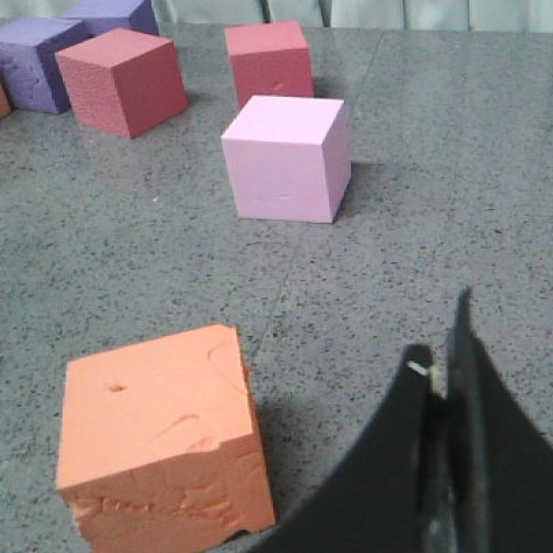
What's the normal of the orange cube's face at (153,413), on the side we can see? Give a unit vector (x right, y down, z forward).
x=-0.13, y=-0.75, z=-0.64
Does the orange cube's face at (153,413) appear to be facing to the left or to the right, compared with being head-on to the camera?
left
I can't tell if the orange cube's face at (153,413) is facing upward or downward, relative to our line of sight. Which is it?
up
